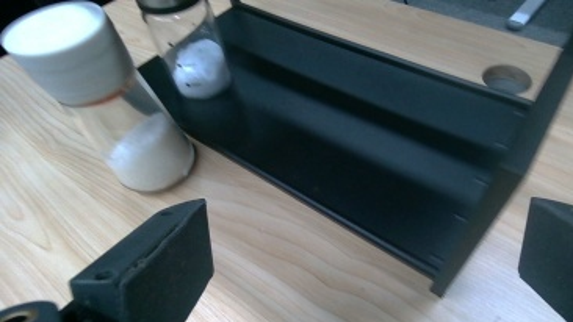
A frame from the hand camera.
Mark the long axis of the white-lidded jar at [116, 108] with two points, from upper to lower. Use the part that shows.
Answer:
[41, 8] and [173, 184]
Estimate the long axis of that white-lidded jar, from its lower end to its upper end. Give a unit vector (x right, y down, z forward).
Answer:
x=-0.17, y=-0.64, z=-0.75
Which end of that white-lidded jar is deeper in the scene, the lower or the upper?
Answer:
The lower end
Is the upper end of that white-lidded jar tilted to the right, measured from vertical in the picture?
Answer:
No
